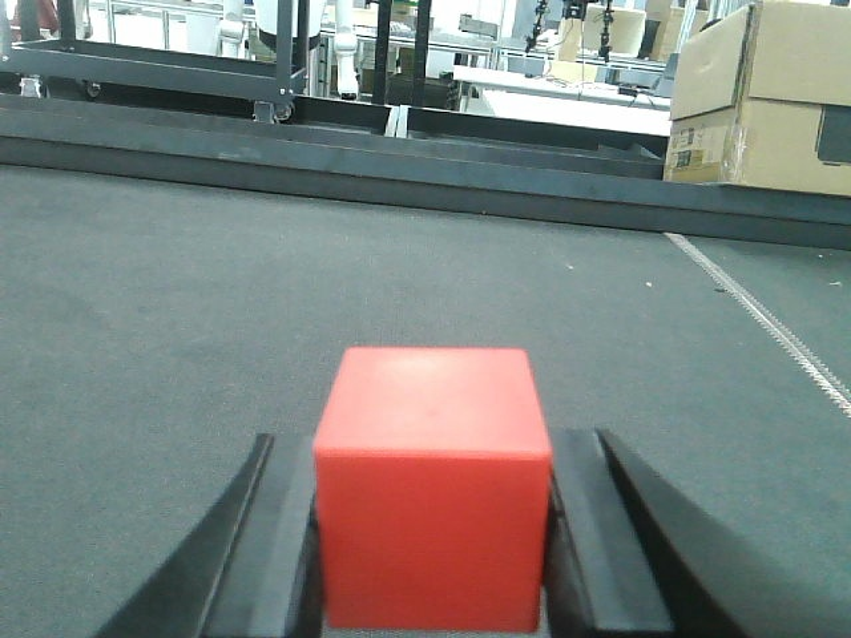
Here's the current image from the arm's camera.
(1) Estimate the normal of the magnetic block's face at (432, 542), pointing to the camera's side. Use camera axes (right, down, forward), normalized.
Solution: x=0.01, y=0.46, z=-0.89
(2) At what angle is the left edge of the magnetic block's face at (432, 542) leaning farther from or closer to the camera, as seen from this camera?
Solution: Closer by 2 degrees
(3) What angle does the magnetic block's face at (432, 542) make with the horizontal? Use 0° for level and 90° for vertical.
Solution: 89 degrees
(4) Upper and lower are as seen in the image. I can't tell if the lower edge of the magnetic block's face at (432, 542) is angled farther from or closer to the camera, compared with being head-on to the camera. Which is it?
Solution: Farther
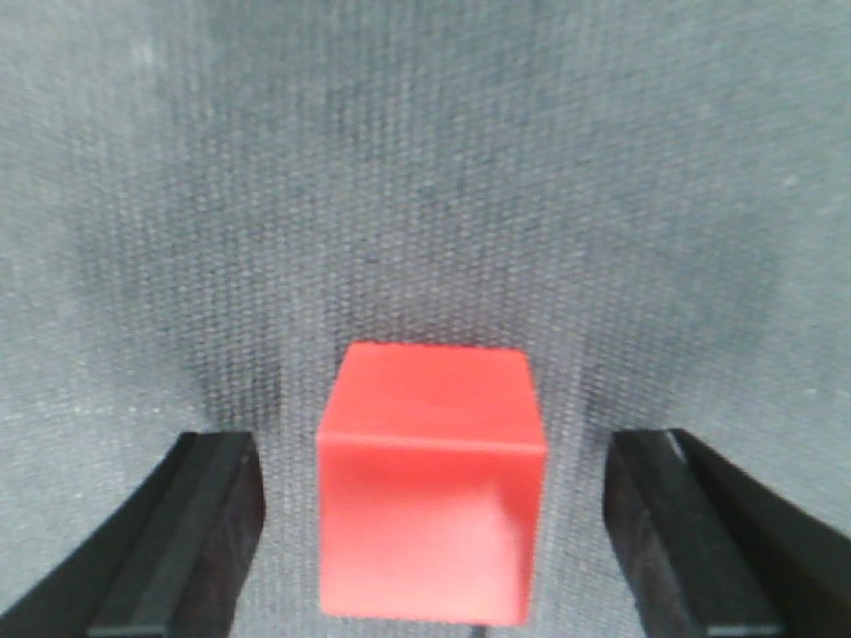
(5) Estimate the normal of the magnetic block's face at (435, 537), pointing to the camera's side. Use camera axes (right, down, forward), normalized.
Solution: x=-0.05, y=0.36, z=-0.93
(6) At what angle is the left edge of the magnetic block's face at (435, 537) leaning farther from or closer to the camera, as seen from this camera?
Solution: Farther by 3 degrees
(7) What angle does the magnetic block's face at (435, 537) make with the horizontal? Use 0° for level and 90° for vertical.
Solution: 2 degrees
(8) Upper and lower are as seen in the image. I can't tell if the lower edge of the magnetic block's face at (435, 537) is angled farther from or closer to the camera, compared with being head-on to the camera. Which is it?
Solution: Farther
